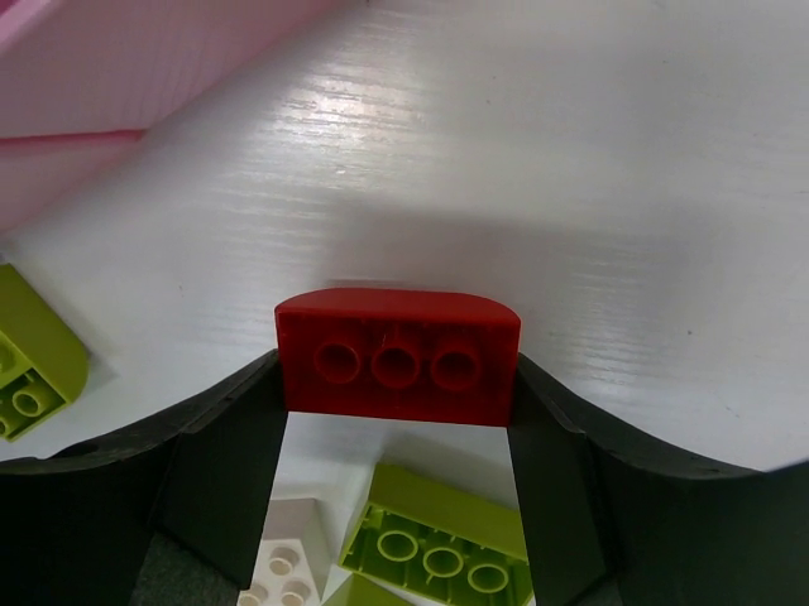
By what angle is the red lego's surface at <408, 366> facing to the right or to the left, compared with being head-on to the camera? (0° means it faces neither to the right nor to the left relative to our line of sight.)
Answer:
To the left by 7 degrees.
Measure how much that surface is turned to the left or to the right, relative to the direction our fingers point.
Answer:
To the left by 6 degrees.
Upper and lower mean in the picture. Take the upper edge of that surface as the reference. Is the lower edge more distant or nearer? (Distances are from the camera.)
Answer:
More distant.
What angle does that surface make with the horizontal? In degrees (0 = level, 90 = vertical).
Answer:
3 degrees.
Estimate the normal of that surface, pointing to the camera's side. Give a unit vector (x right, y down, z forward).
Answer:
x=-0.12, y=0.32, z=-0.94
